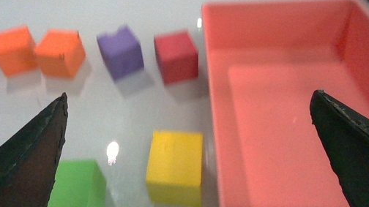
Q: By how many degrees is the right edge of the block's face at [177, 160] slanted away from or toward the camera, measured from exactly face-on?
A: toward the camera by 4 deg
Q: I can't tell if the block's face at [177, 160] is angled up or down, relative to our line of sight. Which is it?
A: up
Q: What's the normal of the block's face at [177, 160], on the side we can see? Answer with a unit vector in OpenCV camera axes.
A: x=-0.05, y=-0.59, z=-0.81
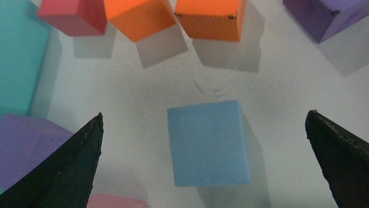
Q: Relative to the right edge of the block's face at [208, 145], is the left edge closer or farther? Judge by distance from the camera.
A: farther
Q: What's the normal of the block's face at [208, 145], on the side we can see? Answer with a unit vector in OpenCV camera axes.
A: x=-0.26, y=-0.16, z=-0.95
